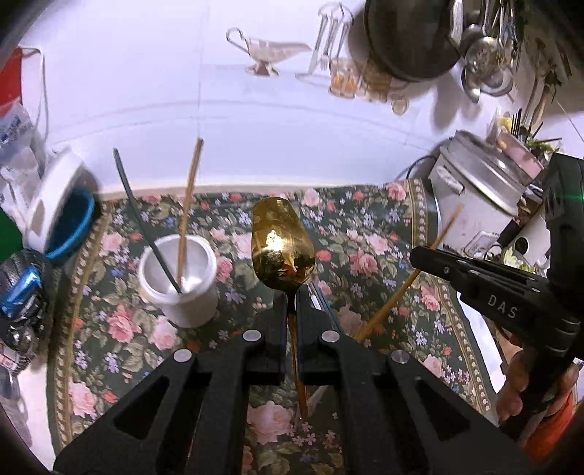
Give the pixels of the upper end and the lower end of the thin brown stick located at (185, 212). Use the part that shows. (200, 137) and (179, 288)
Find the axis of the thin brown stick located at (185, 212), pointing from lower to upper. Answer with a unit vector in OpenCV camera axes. (0.17, -0.98, -0.09)
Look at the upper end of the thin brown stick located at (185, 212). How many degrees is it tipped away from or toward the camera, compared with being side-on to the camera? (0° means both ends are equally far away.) 3° toward
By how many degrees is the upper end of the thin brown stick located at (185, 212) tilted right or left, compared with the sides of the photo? 8° right
